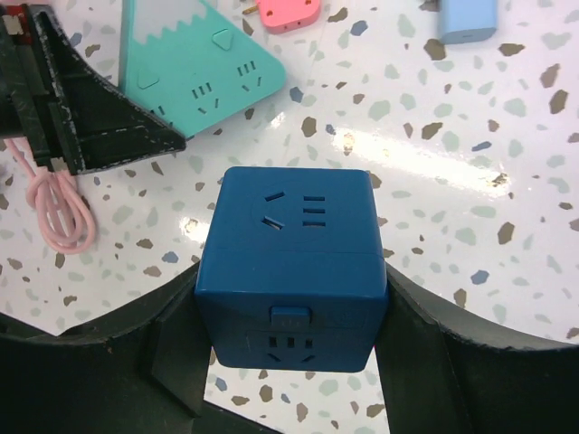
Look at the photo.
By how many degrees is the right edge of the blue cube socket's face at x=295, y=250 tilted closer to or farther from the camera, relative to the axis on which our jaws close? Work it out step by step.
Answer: Normal (right, down, forward): (-0.01, -0.65, -0.76)
Line between the fingertips: (1.00, 0.00, -0.02)
Result: 0°
